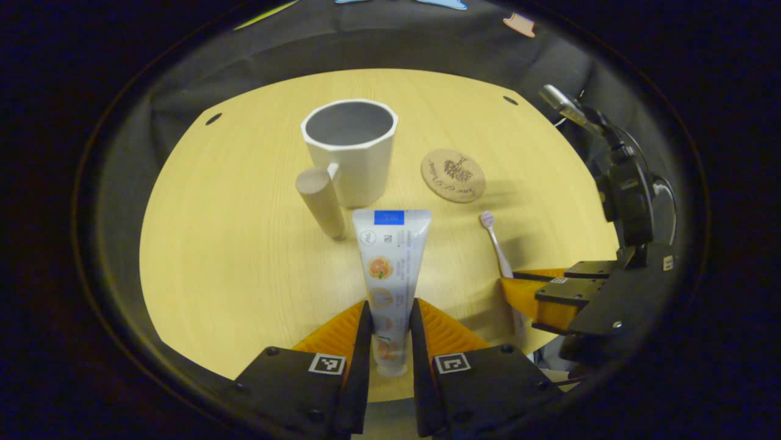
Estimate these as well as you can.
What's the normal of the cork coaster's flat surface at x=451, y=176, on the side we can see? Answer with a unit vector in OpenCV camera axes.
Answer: [0.07, -0.39, -0.92]
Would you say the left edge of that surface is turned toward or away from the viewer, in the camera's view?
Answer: Toward the viewer
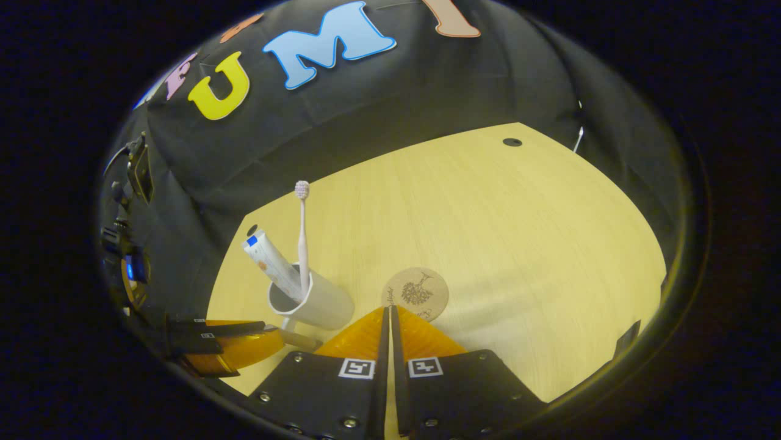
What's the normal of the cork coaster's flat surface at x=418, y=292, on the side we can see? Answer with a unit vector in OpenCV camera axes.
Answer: [-0.32, -0.65, -0.68]
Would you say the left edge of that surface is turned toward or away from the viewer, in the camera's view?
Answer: Away from the viewer
